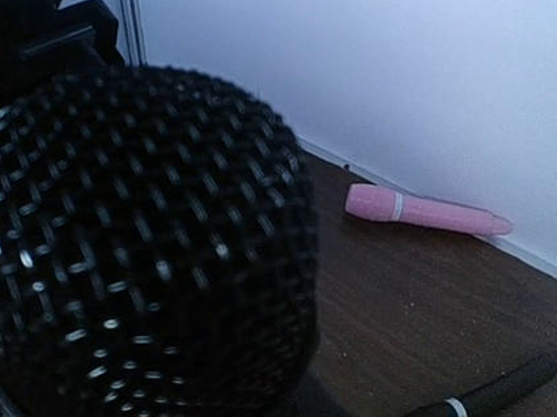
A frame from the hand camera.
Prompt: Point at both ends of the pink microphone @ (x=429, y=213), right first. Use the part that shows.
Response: (x=513, y=227) and (x=347, y=198)

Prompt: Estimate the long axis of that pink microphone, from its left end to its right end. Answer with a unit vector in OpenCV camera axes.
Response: [0.98, 0.22, 0.01]

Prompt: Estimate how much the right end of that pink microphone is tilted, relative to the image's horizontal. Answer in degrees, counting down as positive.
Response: 10

